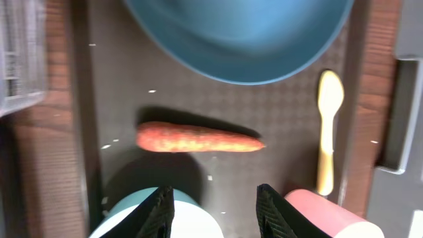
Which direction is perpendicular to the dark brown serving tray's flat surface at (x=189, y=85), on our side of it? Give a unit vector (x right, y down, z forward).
[0.29, 0.18, -0.94]
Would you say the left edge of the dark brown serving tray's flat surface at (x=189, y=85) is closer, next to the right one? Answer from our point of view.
Yes.
